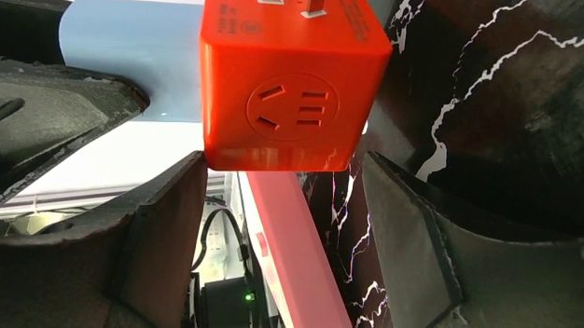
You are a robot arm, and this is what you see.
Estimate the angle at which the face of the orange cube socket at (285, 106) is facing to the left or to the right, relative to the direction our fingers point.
5° right
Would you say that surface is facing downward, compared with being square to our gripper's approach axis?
no
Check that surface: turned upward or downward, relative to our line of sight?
down
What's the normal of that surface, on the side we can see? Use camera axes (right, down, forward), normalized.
x=0.10, y=0.76, z=-0.65
